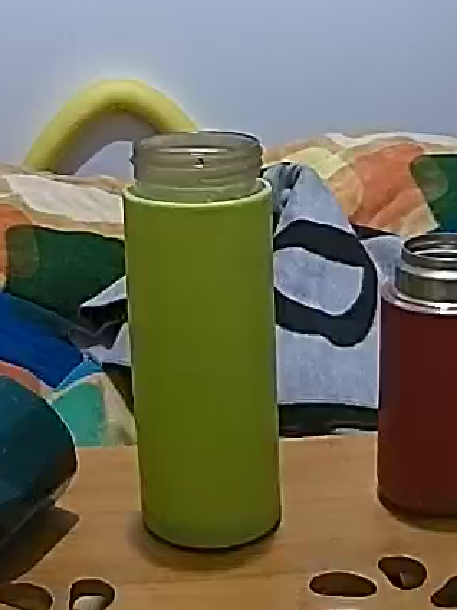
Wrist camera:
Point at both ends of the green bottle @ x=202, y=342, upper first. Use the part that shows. x=193, y=133 and x=215, y=549
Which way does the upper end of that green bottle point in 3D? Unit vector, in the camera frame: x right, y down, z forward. x=-0.03, y=-0.94, z=-0.34
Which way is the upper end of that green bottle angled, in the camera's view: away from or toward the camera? Toward the camera.
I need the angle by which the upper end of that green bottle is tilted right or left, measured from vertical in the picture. Left by 3°.
